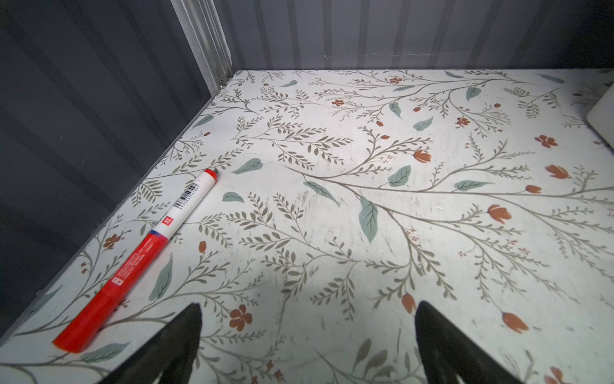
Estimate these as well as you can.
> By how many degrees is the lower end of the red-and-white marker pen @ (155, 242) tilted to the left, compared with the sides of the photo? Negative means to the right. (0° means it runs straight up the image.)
39
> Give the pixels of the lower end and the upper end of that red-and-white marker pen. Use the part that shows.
(67, 351) and (213, 171)
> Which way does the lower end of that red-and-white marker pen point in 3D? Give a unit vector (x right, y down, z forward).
[-0.37, 0.75, -0.56]
